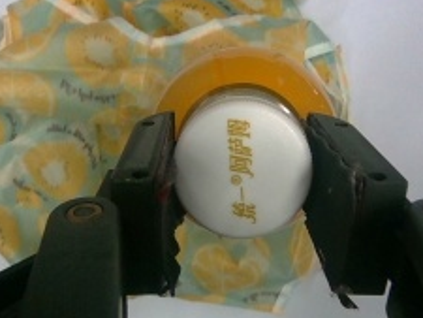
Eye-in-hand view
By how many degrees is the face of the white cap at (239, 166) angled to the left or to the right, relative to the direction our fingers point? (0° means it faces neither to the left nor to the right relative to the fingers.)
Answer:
5° left
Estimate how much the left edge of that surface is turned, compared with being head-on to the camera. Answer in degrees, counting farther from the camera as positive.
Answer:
0
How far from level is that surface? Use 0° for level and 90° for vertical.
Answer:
7°
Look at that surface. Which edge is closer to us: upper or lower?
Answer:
upper
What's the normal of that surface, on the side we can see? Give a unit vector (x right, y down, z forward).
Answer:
(-0.07, 0.26, -0.96)
